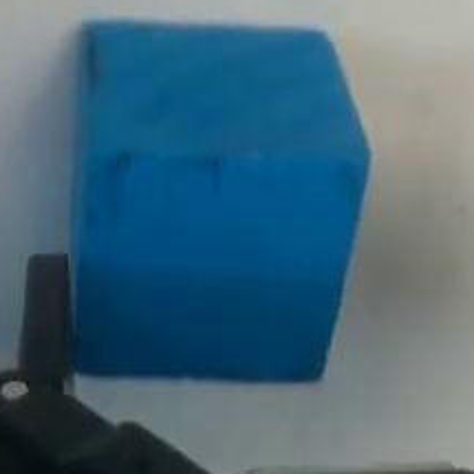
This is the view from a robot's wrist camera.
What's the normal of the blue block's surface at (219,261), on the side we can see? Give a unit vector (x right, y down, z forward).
[0.10, 0.55, -0.83]
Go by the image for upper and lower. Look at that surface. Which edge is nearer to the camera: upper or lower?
the upper edge
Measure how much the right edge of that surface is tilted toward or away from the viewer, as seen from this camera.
6 deg away from the viewer
